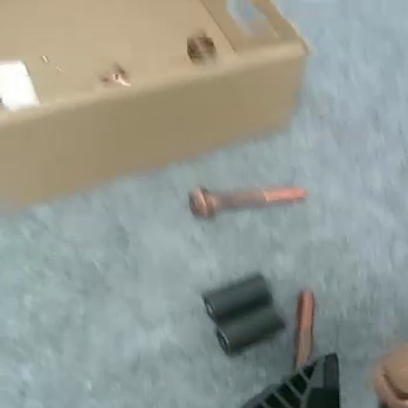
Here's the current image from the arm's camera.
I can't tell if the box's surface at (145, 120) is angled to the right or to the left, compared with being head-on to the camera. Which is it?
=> Right.
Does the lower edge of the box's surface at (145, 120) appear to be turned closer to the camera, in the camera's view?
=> No.
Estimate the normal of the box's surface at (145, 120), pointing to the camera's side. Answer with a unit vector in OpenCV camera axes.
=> (0.44, 0.74, -0.51)
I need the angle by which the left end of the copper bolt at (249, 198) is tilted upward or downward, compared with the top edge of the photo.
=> 6° down.
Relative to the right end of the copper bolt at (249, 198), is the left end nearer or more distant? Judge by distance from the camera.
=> Nearer.
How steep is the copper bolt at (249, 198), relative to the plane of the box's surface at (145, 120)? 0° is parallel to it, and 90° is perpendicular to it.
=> 11°.
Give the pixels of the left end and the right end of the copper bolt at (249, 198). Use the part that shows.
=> (189, 205) and (306, 192)
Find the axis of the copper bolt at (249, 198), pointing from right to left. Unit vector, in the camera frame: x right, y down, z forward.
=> (-0.96, 0.13, -0.26)
